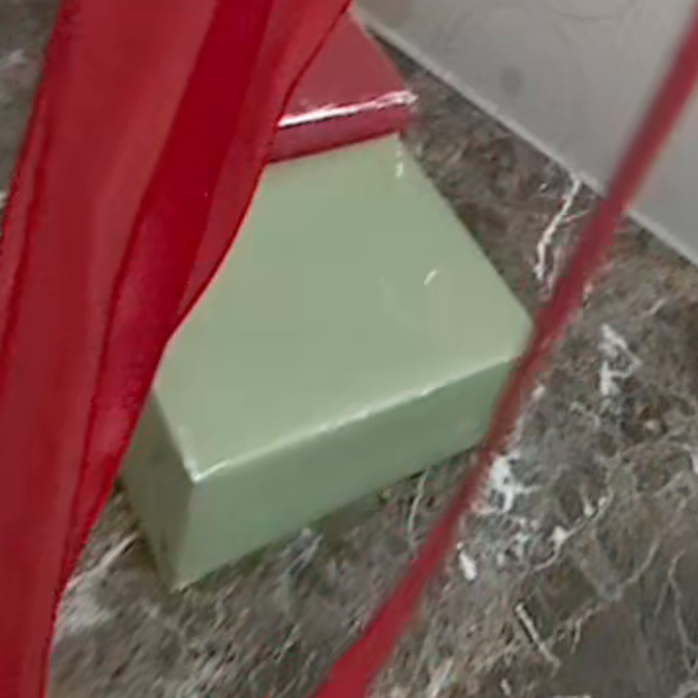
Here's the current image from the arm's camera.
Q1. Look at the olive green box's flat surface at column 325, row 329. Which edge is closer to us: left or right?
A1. The left edge

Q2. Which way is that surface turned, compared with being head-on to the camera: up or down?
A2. Up

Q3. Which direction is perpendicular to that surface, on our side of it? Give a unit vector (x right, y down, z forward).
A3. [0.28, -0.60, -0.75]

